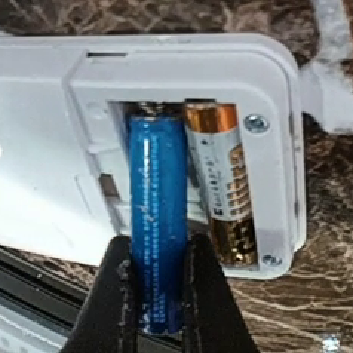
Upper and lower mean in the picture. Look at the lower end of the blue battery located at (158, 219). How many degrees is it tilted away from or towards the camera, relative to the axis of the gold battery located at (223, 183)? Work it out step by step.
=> Ends: lower (161, 334); upper (155, 104)
Axis, upper to lower (right, down, forward): x=0.02, y=0.96, z=0.28
Other ends: lower (241, 267); upper (204, 99)
Other axis, upper to lower: x=0.20, y=0.69, z=0.69
Result: Towards the camera by 26 degrees
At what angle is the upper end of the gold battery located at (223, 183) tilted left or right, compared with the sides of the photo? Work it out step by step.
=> Ends: upper (204, 99); lower (241, 267)
Result: Left by 12 degrees
